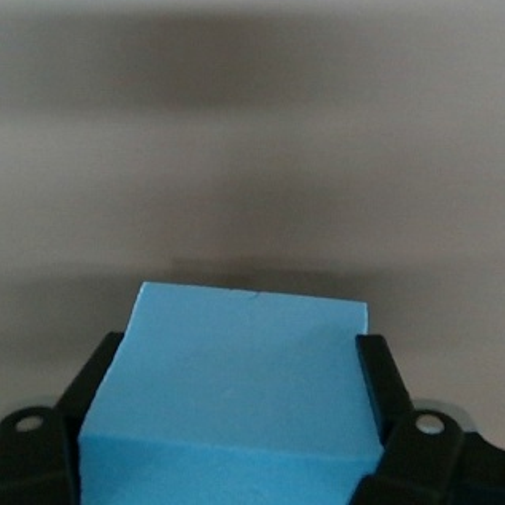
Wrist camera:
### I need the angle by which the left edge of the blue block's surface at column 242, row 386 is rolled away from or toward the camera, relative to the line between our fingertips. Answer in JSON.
{"direction": "toward", "degrees": 6}

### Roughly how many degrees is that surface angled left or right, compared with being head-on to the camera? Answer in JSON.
{"direction": "right", "degrees": 4}

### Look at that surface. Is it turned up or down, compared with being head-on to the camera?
Up

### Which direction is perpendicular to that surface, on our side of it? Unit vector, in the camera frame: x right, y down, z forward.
(0.06, -0.86, -0.51)

